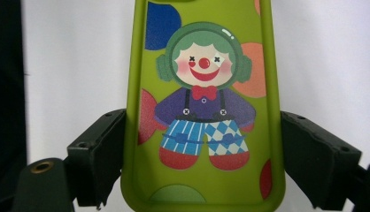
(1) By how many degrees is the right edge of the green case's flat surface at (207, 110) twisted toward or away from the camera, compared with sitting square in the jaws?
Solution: 1° toward.
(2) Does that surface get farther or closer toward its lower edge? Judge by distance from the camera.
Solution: Closer.
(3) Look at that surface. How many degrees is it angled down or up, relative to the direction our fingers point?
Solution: 31° up.
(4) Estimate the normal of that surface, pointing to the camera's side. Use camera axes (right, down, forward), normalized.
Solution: x=0.01, y=-0.22, z=-0.98
